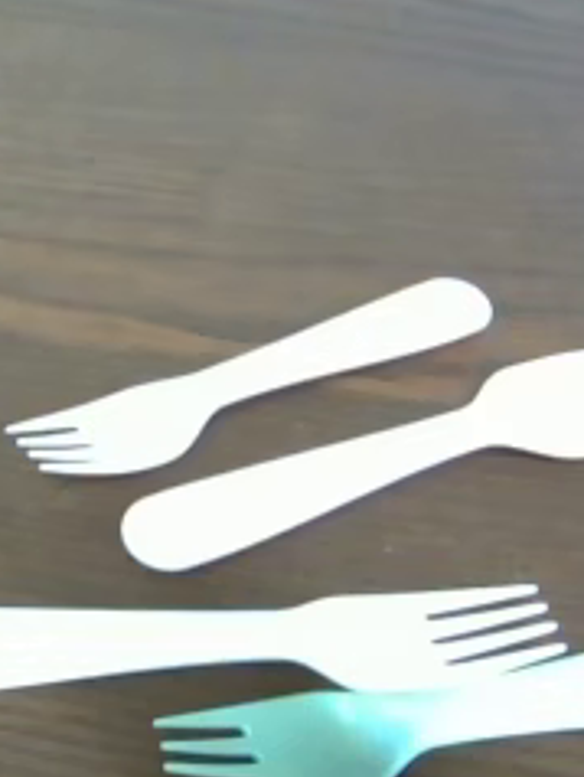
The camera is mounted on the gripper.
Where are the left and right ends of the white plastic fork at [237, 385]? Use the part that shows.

[22, 470] and [484, 288]

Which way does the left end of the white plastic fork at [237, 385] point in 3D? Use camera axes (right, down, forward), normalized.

(-0.72, 0.30, -0.62)

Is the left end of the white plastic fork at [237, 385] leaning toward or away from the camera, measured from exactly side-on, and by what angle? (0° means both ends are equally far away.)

Toward by 38 degrees

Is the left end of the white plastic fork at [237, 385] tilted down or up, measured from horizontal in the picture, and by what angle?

Down by 22 degrees

